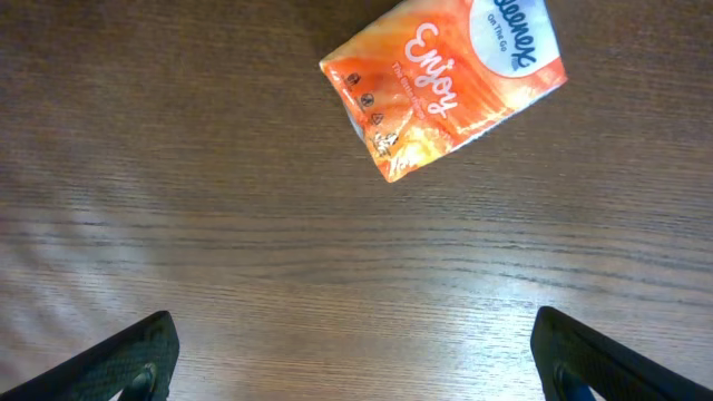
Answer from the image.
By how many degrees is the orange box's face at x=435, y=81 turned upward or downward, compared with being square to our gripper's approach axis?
1° down
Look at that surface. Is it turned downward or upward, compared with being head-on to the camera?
down
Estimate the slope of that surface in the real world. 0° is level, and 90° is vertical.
11°
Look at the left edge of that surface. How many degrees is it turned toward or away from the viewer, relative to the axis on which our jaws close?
10° toward
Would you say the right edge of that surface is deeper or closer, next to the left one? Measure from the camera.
deeper
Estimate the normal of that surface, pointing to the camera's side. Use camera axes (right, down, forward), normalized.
[0.16, 0.44, -0.88]
